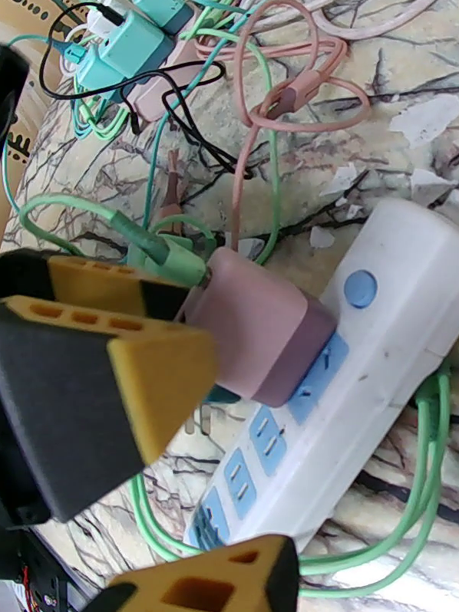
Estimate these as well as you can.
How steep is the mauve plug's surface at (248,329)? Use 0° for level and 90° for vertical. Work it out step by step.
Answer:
Normal (right, down, forward): x=-0.14, y=0.25, z=-0.96
Up: x=-0.71, y=-0.22, z=-0.67
Result: 47 degrees
